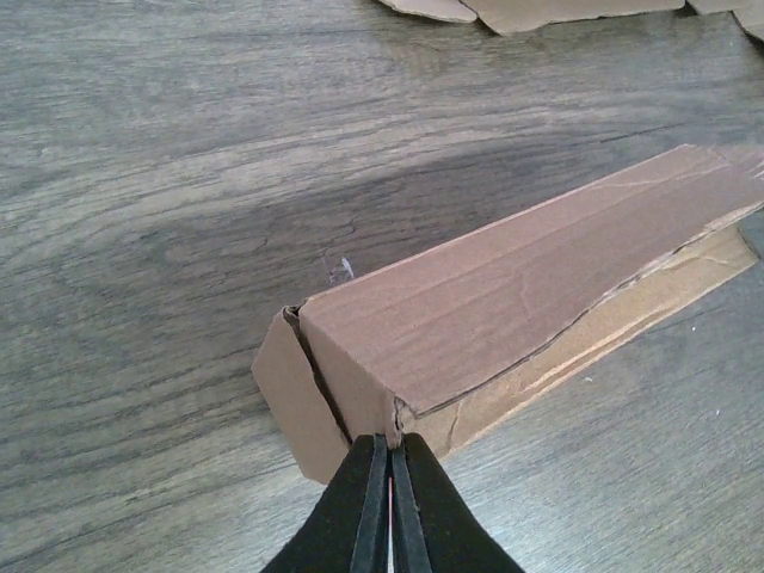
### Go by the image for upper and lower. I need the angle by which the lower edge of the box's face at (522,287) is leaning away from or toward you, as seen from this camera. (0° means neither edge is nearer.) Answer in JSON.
{"direction": "toward", "degrees": 51}

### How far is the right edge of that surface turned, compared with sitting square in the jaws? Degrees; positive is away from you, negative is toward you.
-1

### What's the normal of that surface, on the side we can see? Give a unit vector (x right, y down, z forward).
x=-0.03, y=-0.77, z=-0.64

